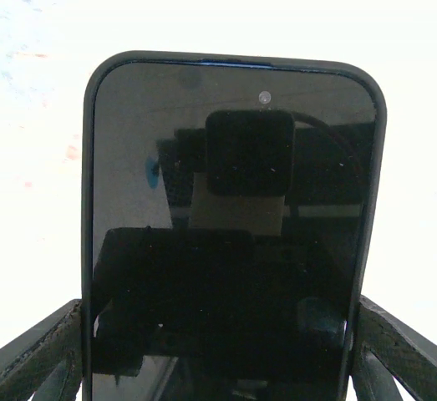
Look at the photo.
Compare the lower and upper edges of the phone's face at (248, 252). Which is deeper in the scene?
the lower edge

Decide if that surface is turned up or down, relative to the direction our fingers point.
up

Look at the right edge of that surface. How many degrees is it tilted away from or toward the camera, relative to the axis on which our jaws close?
4° toward the camera

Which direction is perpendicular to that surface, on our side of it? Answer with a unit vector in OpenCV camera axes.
(-0.05, 0.09, -0.99)

